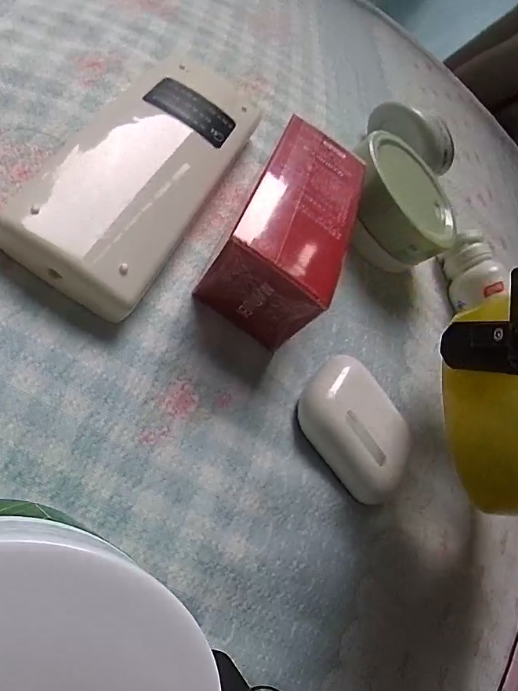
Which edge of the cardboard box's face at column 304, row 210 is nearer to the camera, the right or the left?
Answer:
left
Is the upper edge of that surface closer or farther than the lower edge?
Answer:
farther
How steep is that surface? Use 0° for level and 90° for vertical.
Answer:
3°
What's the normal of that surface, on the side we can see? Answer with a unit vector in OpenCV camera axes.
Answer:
x=0.53, y=-0.37, z=-0.76
